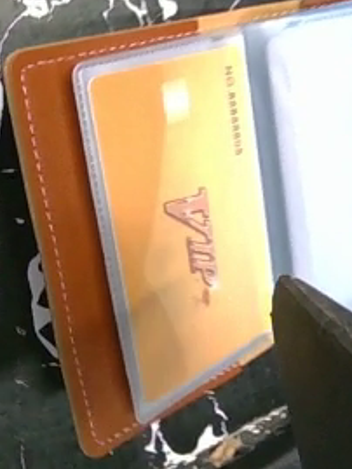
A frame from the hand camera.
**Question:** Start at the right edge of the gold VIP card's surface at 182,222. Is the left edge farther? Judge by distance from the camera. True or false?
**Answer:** false

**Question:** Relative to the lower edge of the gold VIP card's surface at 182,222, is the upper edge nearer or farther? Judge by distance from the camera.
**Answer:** nearer

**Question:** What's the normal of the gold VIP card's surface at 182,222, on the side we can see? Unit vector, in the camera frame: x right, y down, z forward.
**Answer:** x=0.64, y=0.13, z=-0.76

